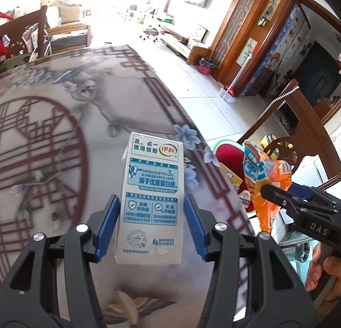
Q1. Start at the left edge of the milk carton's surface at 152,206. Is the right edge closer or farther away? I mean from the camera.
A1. farther away

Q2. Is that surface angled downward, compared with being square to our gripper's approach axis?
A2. nope

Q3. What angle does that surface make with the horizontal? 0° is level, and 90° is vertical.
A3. 7 degrees

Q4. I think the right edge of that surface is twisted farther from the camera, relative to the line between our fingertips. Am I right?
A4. yep

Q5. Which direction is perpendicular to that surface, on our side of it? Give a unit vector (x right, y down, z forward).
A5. (0.36, -0.35, -0.86)

